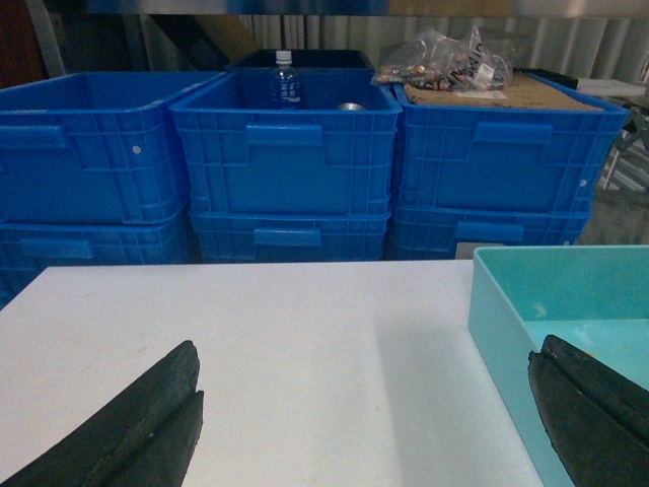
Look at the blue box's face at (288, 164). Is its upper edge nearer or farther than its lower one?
nearer
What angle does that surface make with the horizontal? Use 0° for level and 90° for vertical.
88 degrees
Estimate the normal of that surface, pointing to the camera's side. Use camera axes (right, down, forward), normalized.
[-0.02, 0.52, -0.85]
